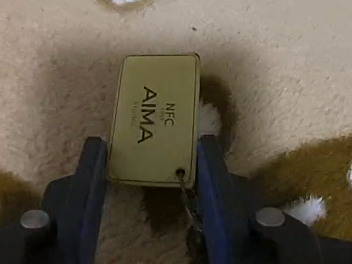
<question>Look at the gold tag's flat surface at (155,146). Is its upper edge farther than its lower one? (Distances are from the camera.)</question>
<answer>yes</answer>
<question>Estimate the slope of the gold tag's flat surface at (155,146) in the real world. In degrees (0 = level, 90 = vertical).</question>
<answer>13°</answer>
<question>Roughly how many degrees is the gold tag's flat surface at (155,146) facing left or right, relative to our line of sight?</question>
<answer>left by 13°</answer>
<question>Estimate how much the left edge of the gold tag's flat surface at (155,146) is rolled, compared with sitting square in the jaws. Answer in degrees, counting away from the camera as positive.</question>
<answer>14</answer>
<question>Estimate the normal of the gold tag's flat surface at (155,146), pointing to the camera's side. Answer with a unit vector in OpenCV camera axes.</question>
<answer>x=-0.16, y=-0.36, z=-0.92</answer>
